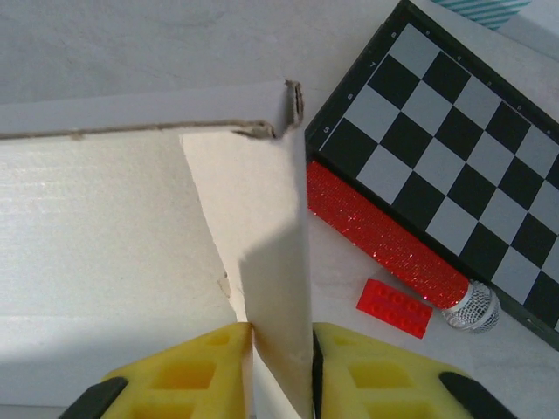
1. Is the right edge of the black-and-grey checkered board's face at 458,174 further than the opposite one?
yes
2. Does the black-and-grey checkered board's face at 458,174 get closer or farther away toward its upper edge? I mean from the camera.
farther away
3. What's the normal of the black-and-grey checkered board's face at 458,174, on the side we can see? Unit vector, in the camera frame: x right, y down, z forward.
x=0.19, y=-0.11, z=-0.97
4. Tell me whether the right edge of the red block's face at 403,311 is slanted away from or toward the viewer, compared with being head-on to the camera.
away
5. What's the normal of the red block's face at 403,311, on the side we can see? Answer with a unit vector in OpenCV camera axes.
x=0.11, y=-0.10, z=-0.99
